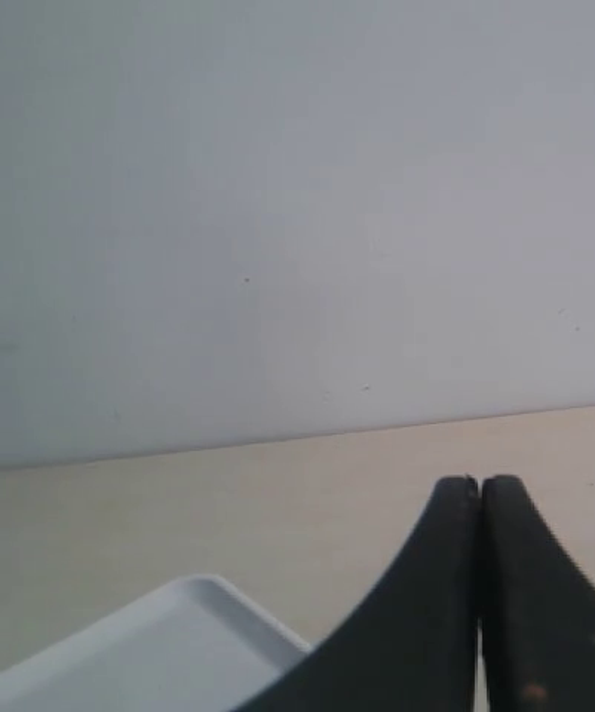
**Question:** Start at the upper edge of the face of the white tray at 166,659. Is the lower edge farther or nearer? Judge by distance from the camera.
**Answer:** nearer

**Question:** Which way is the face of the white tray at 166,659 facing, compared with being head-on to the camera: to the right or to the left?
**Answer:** left

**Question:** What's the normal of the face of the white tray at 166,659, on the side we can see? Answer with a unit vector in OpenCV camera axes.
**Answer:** [-0.18, -0.93, -0.32]

